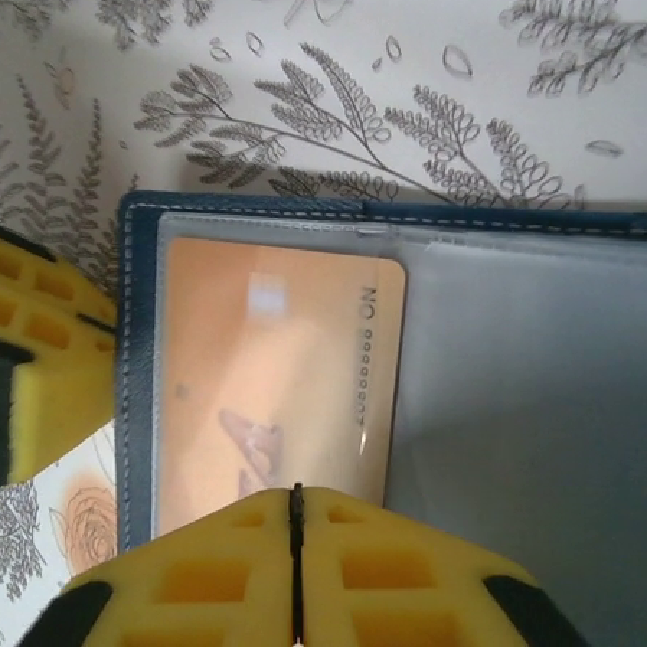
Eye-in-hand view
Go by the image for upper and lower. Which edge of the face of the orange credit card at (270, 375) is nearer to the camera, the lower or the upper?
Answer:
upper
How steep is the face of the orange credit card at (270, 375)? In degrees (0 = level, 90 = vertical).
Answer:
8°
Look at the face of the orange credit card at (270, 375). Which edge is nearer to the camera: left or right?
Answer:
right
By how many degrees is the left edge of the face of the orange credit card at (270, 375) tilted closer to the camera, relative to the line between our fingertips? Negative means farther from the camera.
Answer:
-28
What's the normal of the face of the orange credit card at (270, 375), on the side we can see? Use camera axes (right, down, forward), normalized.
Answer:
(-0.42, 0.12, -0.90)
